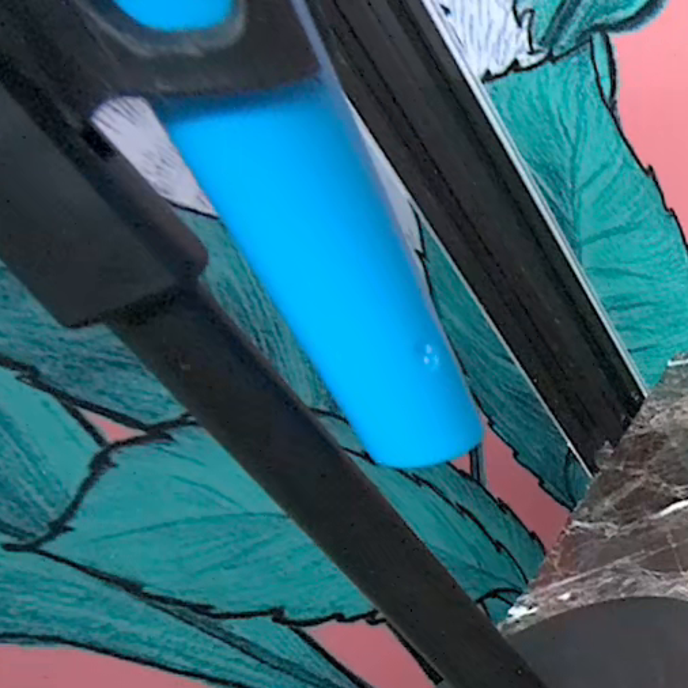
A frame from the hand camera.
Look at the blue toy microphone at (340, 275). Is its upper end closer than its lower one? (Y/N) Y
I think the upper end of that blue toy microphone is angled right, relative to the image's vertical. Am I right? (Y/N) N
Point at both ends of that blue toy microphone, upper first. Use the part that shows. (214, 43) and (442, 462)
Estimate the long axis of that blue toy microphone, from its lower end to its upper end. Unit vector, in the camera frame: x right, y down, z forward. (-0.35, -0.84, -0.42)
